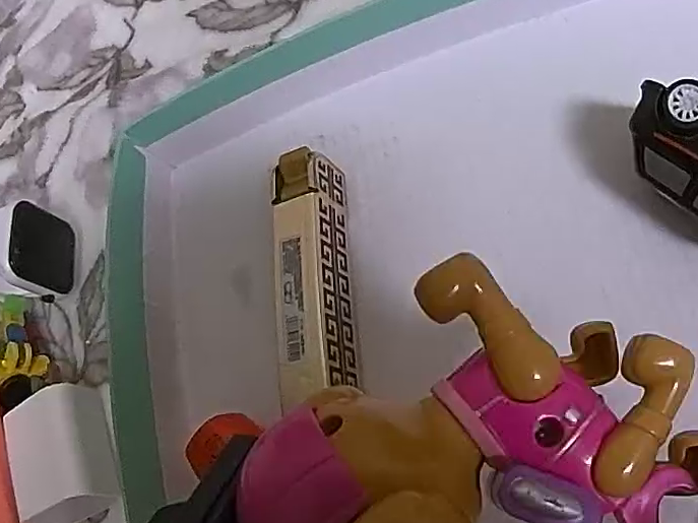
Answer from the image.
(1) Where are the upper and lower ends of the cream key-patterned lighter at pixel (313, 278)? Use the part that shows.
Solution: (312, 146) and (320, 409)
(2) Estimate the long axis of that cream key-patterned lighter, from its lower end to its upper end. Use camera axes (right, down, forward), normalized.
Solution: x=-0.05, y=-0.91, z=0.41
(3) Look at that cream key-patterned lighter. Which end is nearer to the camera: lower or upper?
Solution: lower
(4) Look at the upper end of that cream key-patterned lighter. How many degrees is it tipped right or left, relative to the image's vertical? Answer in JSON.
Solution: {"direction": "left", "degrees": 2}
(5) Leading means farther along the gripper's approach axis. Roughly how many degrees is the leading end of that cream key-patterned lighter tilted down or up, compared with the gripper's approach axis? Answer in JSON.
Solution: {"direction": "up", "degrees": 53}
